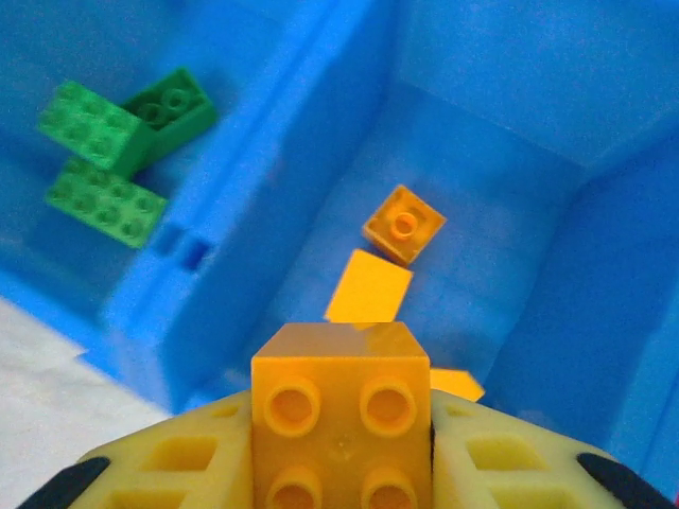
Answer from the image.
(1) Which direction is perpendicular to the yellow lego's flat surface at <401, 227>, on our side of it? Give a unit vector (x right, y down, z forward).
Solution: [-0.14, -0.23, -0.96]
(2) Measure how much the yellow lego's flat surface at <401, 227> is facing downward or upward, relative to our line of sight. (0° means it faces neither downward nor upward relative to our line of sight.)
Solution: 17 deg upward.
